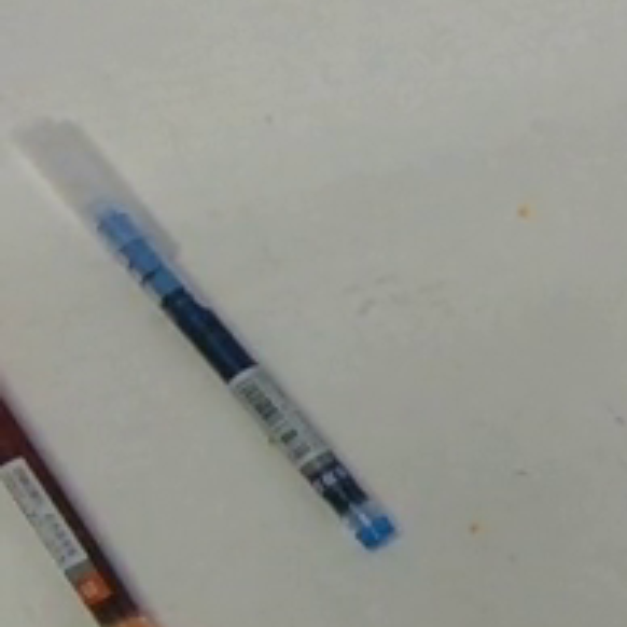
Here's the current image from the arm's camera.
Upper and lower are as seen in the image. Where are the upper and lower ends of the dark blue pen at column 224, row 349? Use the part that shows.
column 37, row 121 and column 384, row 545
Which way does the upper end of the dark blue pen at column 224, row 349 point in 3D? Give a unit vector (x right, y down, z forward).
[-0.54, -0.77, 0.34]
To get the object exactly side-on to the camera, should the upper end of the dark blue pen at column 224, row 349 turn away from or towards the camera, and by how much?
turn it 21 degrees towards the camera
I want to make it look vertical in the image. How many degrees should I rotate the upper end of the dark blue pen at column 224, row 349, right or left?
turn it 39 degrees right
